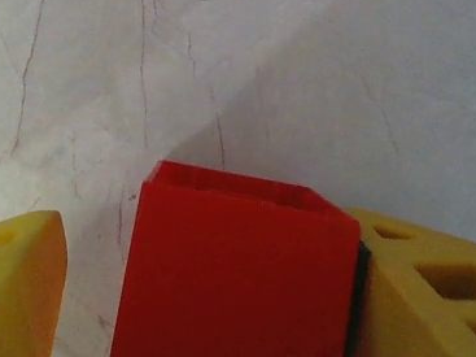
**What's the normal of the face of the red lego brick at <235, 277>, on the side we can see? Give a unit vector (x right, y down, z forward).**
(0.07, 0.13, -0.99)

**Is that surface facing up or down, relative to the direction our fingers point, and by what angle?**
33 deg up.

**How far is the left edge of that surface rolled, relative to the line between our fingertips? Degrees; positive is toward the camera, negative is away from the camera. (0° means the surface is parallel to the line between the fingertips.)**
-1

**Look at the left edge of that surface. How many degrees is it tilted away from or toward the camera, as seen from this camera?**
3 deg toward the camera.

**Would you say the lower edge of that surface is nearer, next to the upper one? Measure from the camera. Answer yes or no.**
No.

